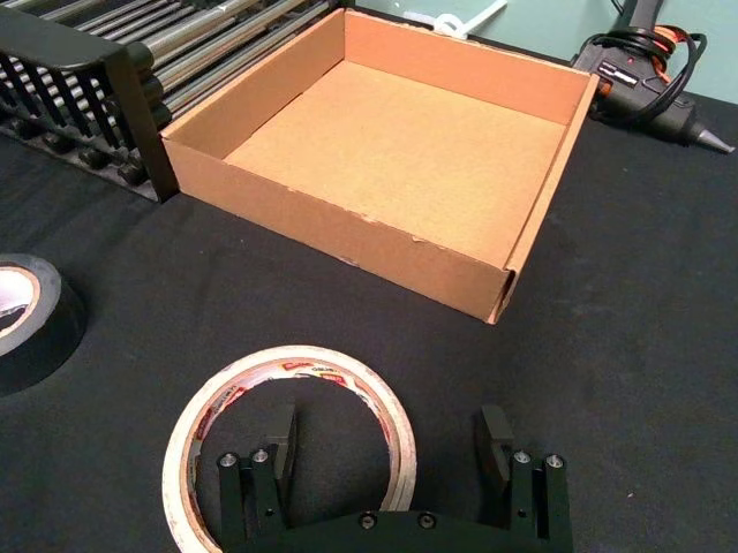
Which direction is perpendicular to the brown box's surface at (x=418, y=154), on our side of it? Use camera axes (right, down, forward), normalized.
[0.03, -0.63, -0.78]

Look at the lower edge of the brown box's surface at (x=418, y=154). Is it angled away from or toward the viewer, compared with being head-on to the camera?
toward

